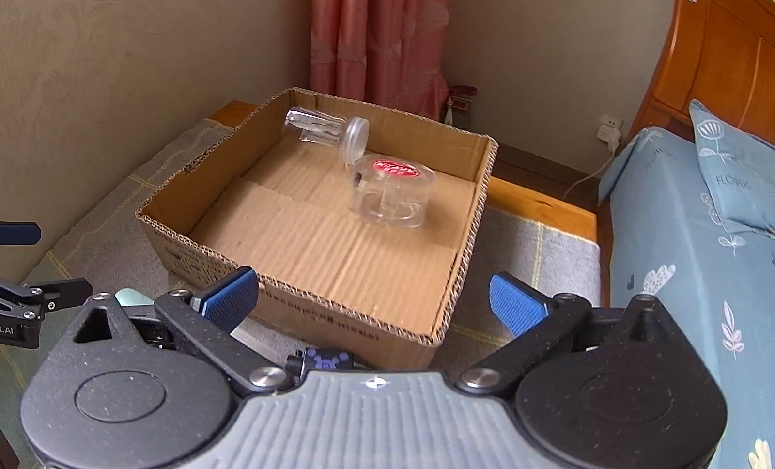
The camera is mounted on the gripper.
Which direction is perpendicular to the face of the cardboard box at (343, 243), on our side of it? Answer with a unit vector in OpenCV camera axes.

x=0.10, y=-0.65, z=-0.75

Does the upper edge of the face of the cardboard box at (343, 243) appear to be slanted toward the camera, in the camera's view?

no

